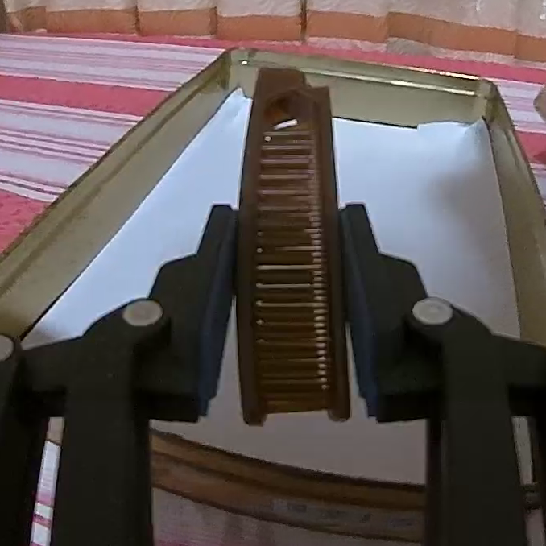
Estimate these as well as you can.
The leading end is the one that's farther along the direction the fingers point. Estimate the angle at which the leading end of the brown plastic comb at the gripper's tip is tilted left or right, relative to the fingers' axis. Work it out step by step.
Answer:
Ends: upper (288, 67); lower (290, 426)
Axis, lower to upper (right, down, forward): x=0.01, y=-0.93, z=0.36
Fingers: x=0.02, y=-0.59, z=0.81
Result: 0°
